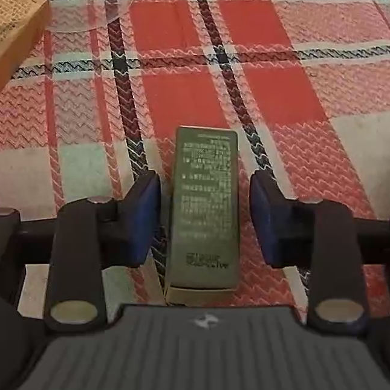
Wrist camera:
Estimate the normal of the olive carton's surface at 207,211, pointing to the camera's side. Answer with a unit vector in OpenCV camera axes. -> [0.07, -0.44, -0.90]
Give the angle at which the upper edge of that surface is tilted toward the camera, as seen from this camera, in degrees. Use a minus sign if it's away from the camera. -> -24
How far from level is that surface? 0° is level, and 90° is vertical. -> 6 degrees.
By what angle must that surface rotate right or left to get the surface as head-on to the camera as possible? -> Turn it 6 degrees left.
